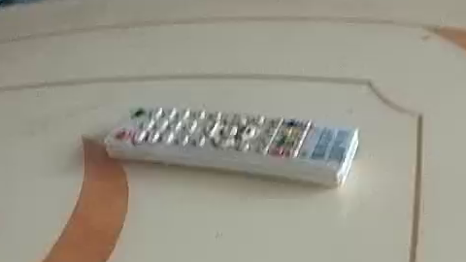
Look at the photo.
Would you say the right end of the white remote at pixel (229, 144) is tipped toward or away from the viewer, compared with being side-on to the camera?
Toward the viewer.
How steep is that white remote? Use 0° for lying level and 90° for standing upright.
1 degree.
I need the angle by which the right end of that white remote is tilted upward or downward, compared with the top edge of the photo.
Downward by 7 degrees.
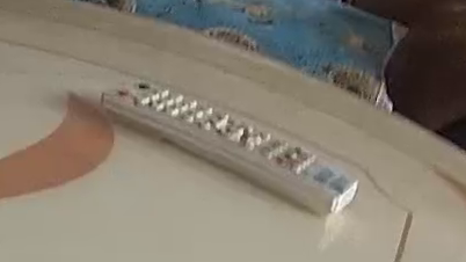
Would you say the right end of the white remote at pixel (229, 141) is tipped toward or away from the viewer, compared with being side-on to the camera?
Toward the viewer.
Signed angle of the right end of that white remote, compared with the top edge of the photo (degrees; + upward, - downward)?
-25
